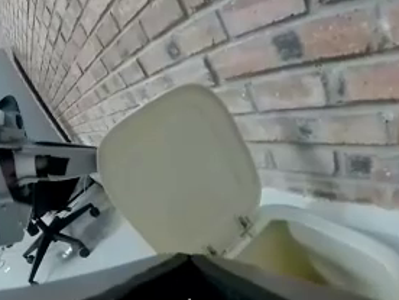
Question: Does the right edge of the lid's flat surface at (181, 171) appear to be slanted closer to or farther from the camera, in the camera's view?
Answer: farther

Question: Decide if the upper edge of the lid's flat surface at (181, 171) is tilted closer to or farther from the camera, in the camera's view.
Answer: closer

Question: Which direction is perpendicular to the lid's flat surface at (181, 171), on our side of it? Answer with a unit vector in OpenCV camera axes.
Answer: [0.47, 0.13, -0.87]

